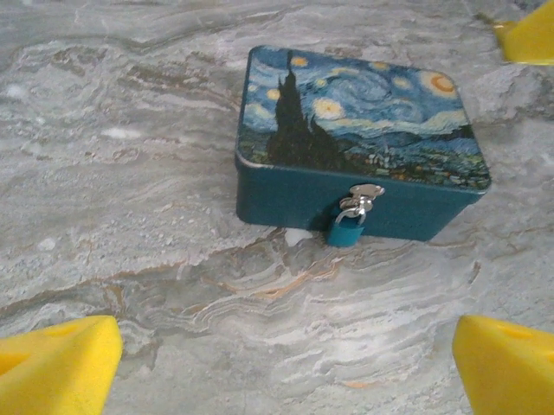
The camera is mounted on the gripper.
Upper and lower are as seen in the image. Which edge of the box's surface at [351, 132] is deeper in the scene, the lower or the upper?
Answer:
Upper.
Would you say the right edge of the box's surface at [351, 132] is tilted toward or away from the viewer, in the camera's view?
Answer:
Away.
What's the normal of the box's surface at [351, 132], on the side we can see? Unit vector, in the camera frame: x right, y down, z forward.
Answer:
(0.13, -0.54, -0.83)
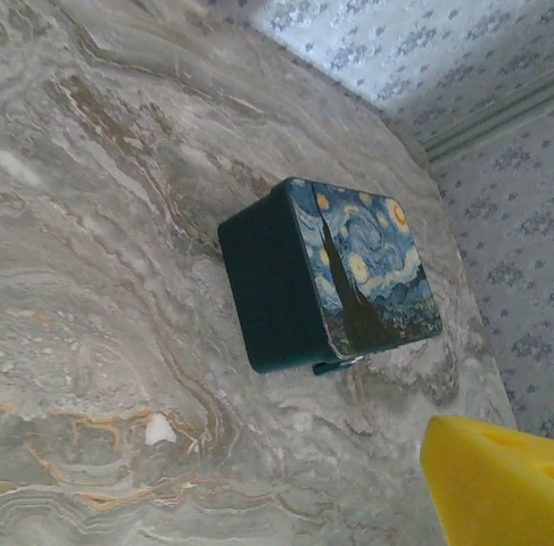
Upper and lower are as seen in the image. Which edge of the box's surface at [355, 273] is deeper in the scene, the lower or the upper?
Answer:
Upper.
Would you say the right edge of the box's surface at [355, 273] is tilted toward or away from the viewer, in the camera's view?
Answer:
Away.
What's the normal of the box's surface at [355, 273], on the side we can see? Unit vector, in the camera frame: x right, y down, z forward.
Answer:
(0.73, -0.32, -0.60)
